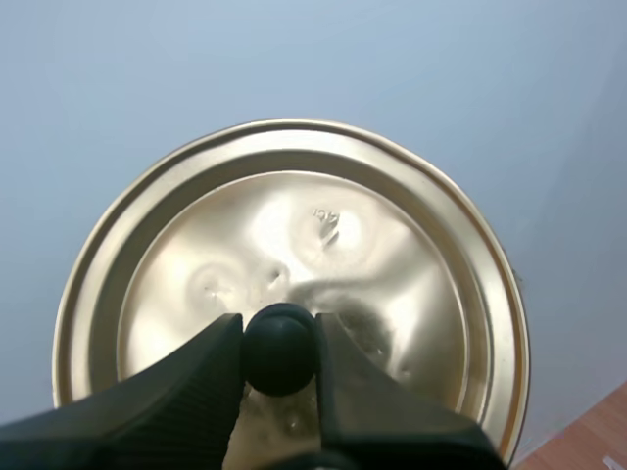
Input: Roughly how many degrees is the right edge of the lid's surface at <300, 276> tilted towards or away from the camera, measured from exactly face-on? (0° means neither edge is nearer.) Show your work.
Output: Normal (right, down, forward): [-0.06, -0.09, -0.99]
Result: 5° towards the camera
